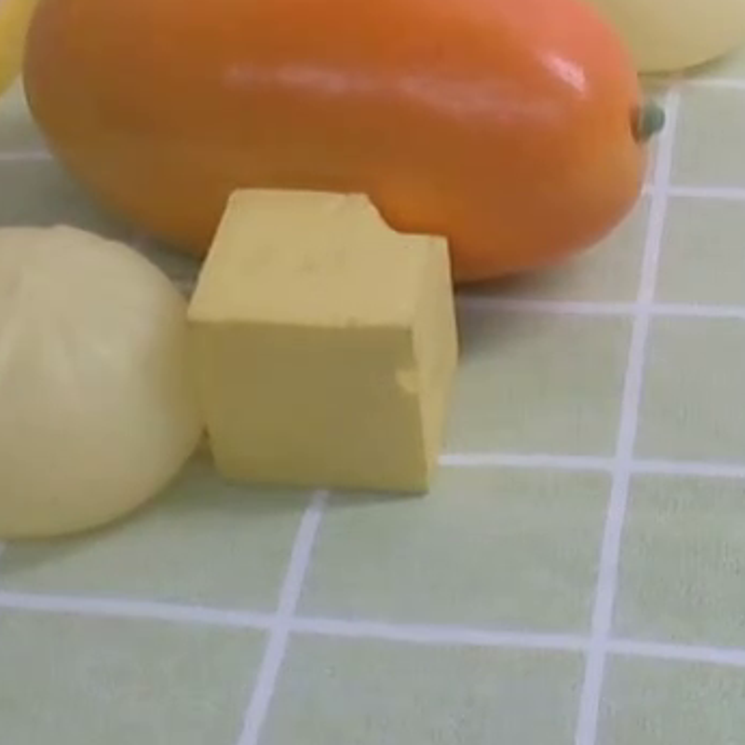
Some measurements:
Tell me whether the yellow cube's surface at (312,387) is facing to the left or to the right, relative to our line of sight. To the left
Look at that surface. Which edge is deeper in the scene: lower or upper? The lower edge
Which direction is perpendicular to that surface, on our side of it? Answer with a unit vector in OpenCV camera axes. x=-0.18, y=0.64, z=-0.75
